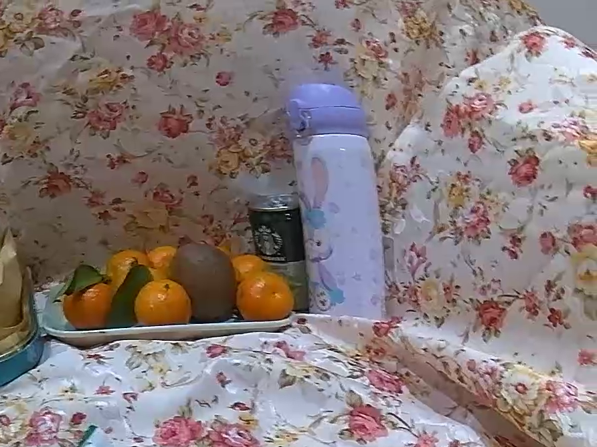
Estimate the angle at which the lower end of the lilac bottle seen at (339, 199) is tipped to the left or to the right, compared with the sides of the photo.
to the right by 7 deg
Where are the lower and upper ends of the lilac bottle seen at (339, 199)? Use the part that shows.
(349, 318) and (318, 81)
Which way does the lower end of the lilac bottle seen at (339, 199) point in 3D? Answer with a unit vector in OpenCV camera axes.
(0.08, 1.00, 0.02)
